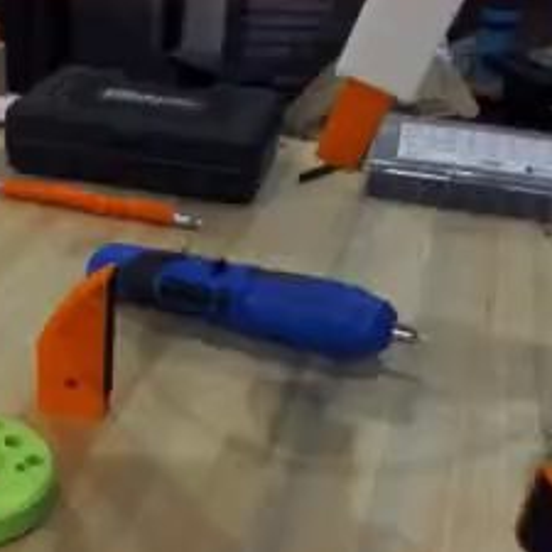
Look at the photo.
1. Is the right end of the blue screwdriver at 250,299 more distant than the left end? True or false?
False.
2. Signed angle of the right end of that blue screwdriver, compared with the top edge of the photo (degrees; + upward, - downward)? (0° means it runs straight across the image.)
-13
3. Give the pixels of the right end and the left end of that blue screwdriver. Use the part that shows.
418,339 and 89,261
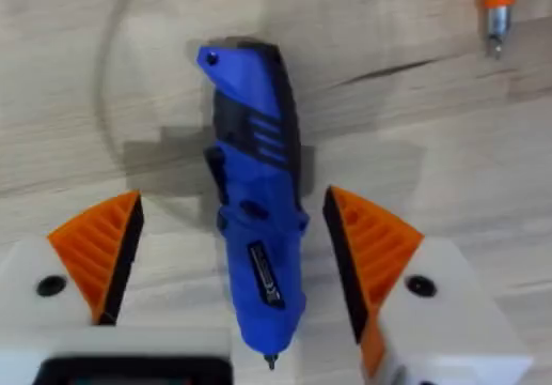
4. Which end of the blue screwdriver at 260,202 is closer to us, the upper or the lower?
Upper.
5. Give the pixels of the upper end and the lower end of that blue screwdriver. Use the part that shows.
250,40 and 271,369
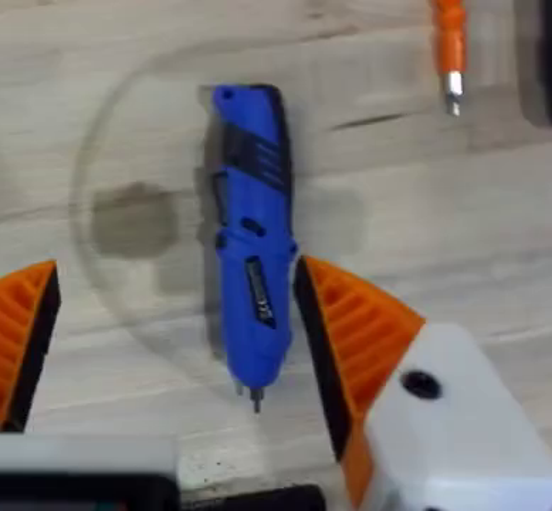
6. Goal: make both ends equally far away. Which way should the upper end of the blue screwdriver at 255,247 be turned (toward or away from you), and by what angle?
Turn it away from me by 10 deg.
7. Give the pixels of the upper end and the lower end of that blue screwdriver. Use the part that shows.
252,83 and 258,412
